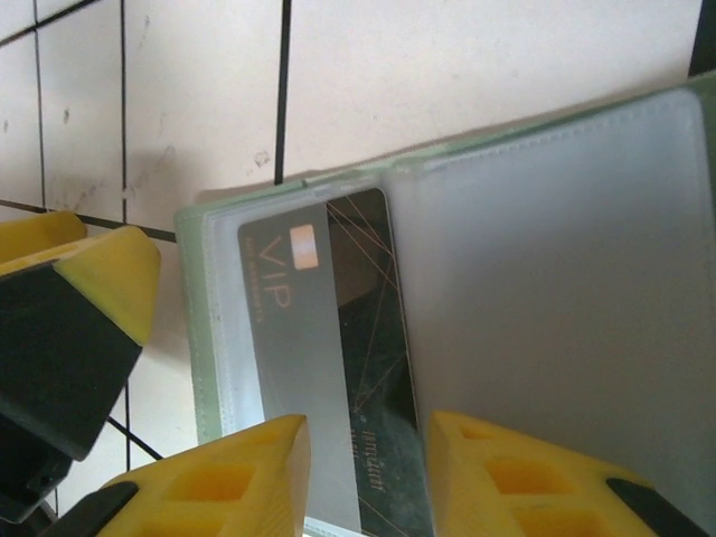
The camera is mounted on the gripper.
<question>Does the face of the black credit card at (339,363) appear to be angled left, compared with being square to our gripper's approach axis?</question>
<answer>yes</answer>
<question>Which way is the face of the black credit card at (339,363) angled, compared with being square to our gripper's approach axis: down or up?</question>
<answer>up</answer>
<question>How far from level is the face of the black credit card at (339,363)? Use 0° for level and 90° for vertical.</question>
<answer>1 degree</answer>
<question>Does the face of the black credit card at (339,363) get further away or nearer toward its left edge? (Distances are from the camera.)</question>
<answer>further away</answer>
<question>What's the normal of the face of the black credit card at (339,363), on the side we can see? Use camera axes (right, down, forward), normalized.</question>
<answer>x=-0.59, y=0.06, z=-0.80</answer>
